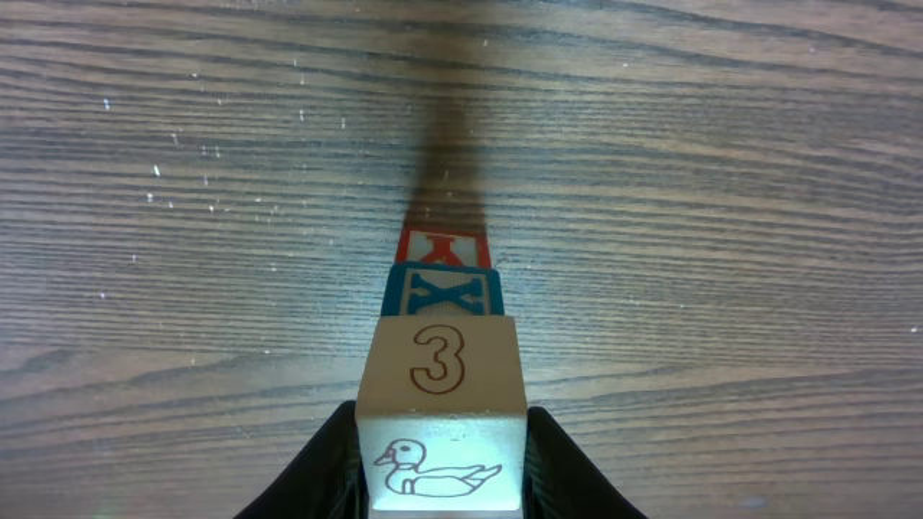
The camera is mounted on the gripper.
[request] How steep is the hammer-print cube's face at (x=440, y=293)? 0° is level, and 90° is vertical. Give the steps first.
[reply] Normal (right, down, forward): [0.04, -0.79, -0.61]
Up: [0.01, 0.51, -0.86]
Result: 83 degrees.
